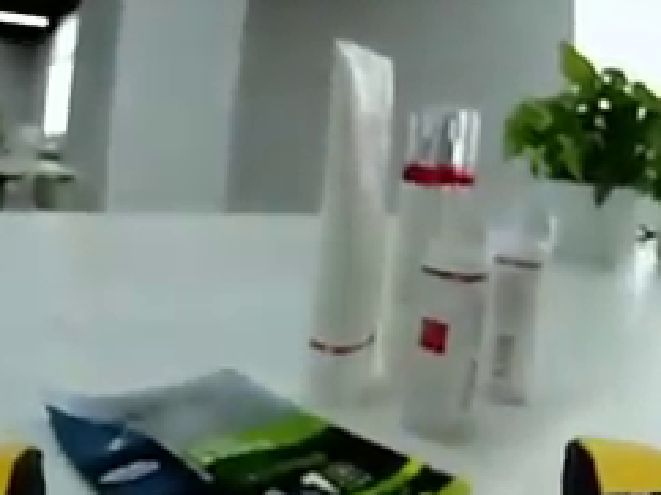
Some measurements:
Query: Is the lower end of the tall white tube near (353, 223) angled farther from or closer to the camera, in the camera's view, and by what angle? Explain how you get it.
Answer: Ends: lower (344, 403); upper (358, 42)
Axis, upper to lower (right, down, forward): (-0.03, 0.98, 0.18)
Result: 9° farther from the camera
